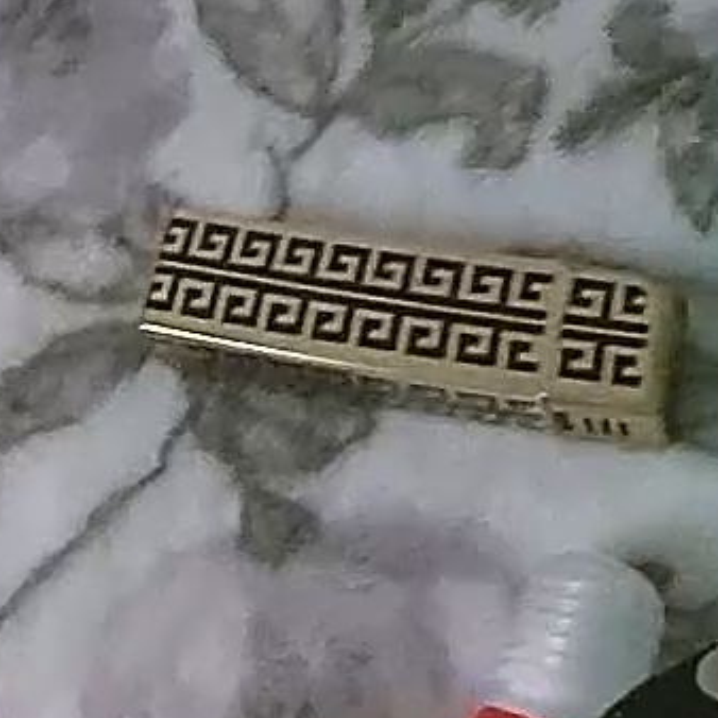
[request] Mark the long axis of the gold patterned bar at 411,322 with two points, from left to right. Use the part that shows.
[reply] 149,260 and 678,373
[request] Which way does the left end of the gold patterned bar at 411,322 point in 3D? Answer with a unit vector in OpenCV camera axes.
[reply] (-0.92, -0.17, 0.35)
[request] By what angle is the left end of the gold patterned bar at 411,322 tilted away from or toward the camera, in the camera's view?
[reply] Away by 19°
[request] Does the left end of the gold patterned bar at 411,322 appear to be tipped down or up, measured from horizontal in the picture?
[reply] Up
